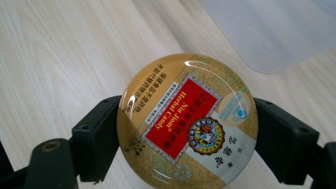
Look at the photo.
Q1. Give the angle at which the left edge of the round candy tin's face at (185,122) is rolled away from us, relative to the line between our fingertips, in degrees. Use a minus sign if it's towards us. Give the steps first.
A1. Normal (right, down, forward): (0.00, -0.12, -0.99)
Line between the fingertips: (1.00, 0.01, 0.01)
Result: 1

